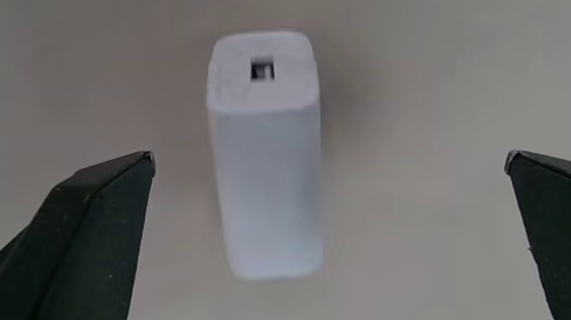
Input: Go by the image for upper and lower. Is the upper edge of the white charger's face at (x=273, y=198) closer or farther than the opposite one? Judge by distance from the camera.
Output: closer
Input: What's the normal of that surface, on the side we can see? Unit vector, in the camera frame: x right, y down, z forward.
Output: [0.05, 0.58, -0.81]
